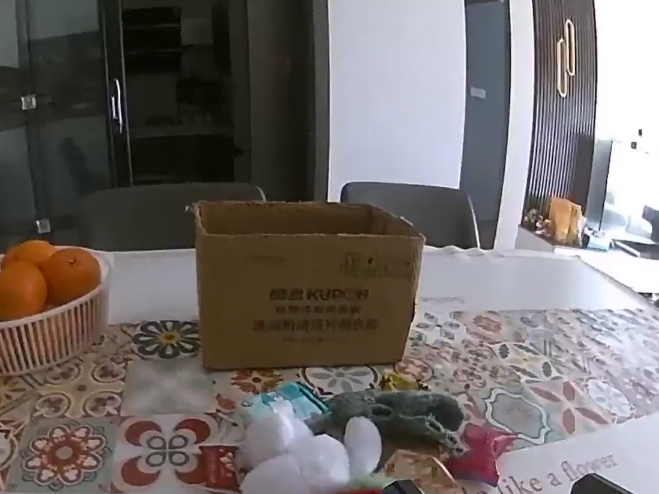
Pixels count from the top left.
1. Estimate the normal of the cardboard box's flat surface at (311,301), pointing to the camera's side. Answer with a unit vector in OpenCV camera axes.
x=0.27, y=0.33, z=-0.91
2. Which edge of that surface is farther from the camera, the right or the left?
the right edge
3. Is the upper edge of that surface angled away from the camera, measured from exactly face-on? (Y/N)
N
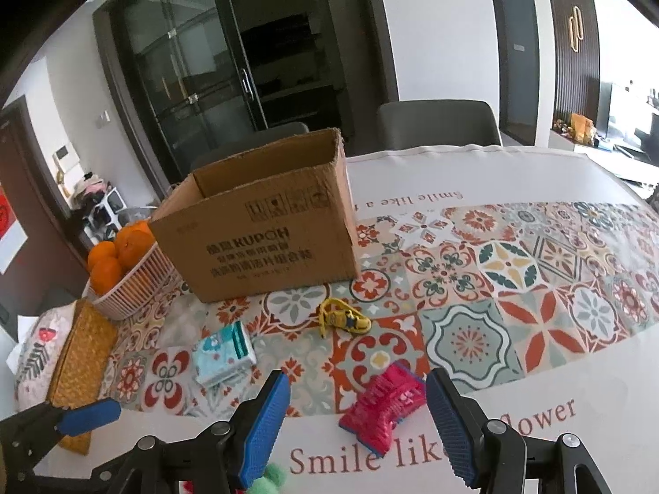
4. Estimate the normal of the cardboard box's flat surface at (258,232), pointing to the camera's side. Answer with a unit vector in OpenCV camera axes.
x=-0.03, y=0.64, z=-0.77
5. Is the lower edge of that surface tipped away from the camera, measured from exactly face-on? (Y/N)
Y
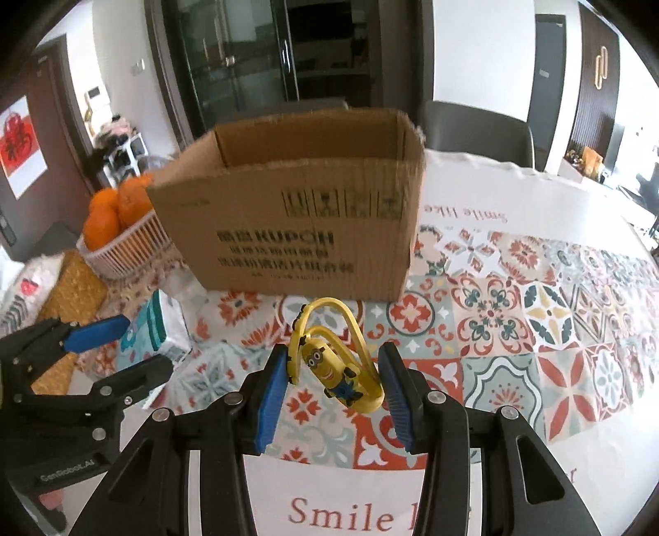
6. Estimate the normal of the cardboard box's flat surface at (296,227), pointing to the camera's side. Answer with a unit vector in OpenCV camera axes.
x=-0.15, y=0.75, z=-0.65
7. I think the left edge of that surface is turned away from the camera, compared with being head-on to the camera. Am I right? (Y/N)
Y
